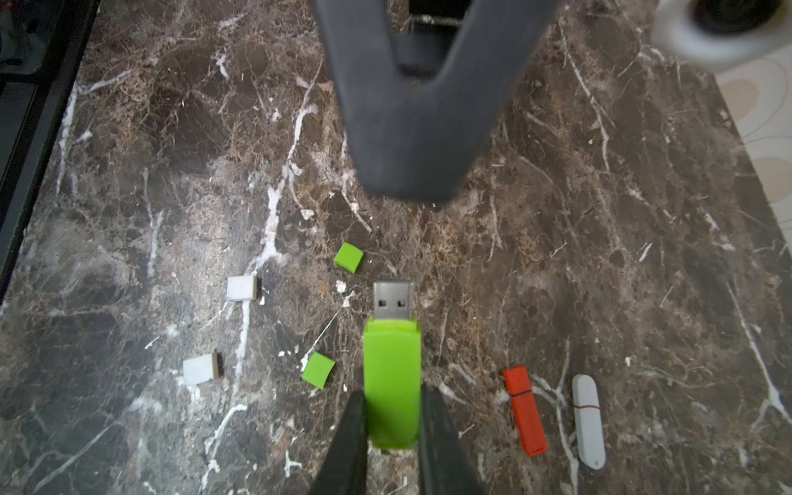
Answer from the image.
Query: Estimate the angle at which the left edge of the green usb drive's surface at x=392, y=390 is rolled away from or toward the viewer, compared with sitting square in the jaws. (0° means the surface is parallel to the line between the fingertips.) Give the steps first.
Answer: Normal (right, down, forward): [0.00, 0.13, -0.99]
Line between the fingertips: [1.00, 0.01, 0.00]
Result: 0 deg
